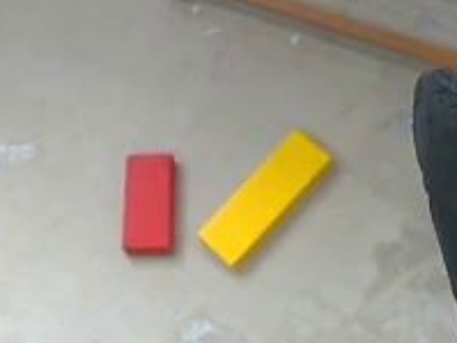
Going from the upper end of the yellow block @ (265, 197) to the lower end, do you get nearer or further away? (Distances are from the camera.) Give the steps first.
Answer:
Ends: lower (214, 251); upper (315, 144)
Axis, upper to lower (right, down, forward): (-0.69, 0.70, -0.16)
Result: nearer
